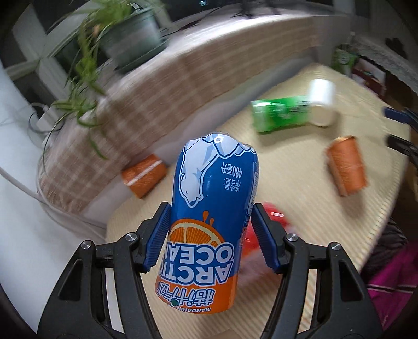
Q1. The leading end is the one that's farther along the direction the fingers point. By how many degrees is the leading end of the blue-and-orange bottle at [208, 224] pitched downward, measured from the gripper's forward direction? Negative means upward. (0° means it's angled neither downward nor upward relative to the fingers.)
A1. -57

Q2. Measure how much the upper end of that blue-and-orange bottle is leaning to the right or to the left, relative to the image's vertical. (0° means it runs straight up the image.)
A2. 11° to the right

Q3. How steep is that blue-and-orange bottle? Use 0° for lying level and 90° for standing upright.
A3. 9°

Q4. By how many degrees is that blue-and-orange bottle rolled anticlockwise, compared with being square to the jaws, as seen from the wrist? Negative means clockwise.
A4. -12

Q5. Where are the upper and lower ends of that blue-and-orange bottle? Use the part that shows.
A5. [224, 133] and [190, 312]

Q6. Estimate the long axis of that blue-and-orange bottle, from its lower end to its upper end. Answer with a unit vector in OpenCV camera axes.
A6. [0.18, -0.94, 0.28]

